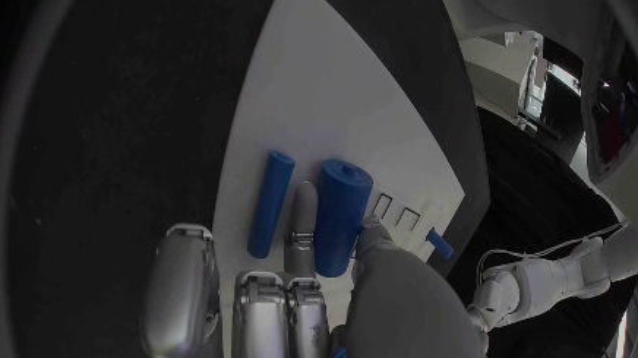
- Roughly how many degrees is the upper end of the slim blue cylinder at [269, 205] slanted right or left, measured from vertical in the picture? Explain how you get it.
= Ends: upper [282, 153]; lower [257, 258]
Result: right by 14°
